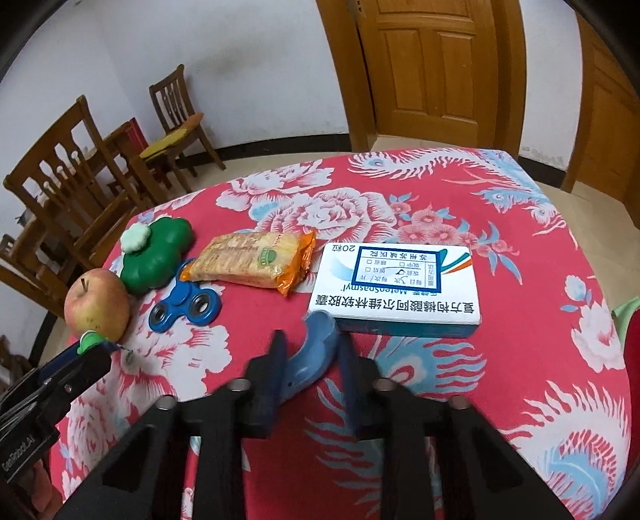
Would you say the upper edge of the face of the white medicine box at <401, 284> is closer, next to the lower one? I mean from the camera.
No.
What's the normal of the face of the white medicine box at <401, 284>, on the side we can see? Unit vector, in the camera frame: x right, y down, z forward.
[-0.22, -0.62, -0.75]
